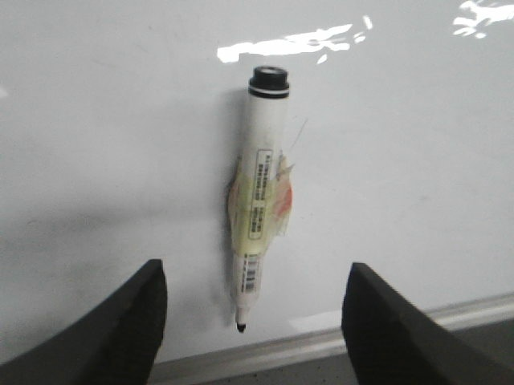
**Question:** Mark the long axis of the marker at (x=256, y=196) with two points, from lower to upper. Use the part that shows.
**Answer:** (x=239, y=332) and (x=272, y=66)

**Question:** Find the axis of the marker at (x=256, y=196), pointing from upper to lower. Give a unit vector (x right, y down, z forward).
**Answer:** (-0.10, 0.83, 0.55)

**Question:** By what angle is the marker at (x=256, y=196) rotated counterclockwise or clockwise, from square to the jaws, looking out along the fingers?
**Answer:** 3° clockwise

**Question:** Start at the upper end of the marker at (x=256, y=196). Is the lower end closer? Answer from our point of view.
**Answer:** nope

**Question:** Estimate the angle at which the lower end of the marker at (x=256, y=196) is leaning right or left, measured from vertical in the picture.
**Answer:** 7° left

